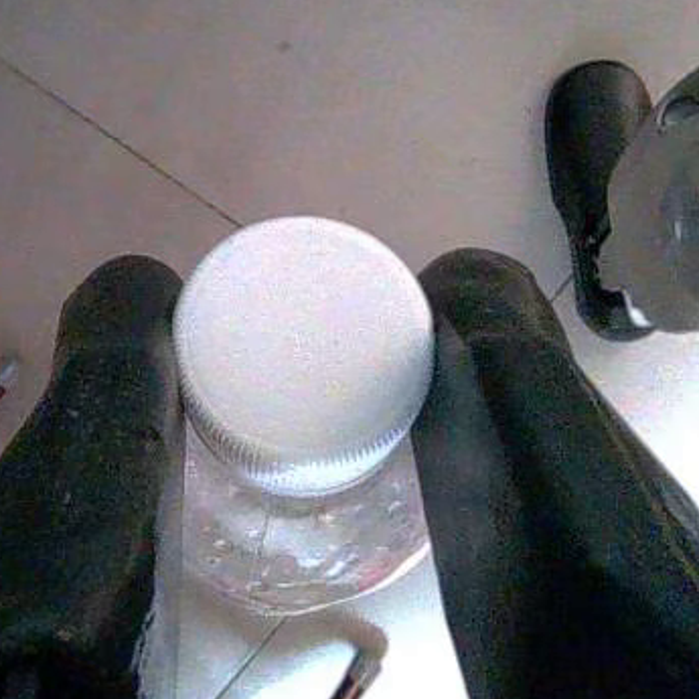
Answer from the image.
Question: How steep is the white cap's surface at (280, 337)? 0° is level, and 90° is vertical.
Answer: 38°

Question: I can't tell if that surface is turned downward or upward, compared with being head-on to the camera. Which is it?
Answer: upward

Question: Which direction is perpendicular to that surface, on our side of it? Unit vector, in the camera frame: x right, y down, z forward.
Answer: [0.13, -0.28, -0.95]

